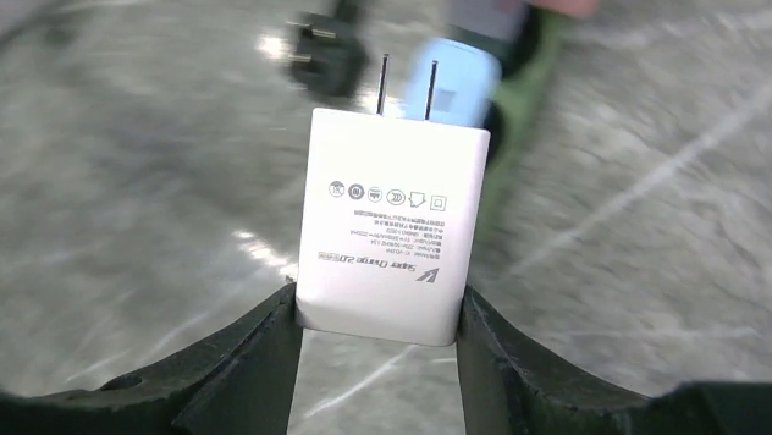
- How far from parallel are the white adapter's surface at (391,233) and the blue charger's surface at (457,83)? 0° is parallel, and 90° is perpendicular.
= 13 degrees
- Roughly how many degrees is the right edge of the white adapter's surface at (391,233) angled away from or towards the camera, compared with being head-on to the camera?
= 5 degrees towards
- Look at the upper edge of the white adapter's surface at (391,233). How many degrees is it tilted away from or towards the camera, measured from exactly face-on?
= 12 degrees towards
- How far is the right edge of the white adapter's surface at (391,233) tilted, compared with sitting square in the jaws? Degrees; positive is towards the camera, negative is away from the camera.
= 4
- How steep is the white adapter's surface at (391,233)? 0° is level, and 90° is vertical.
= 13 degrees
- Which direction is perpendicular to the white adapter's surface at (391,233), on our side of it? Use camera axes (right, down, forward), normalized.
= (-0.10, 0.17, -0.98)
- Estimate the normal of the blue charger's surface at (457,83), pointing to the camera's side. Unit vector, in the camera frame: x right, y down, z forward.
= (-0.20, -0.04, -0.98)
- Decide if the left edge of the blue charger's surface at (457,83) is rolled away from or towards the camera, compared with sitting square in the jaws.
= away
